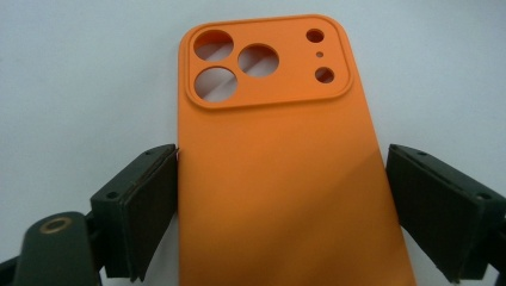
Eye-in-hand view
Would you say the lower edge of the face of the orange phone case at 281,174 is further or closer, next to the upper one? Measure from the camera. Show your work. Normal (right, down, forward): x=0.00, y=-0.29, z=-0.96
Result: Closer.
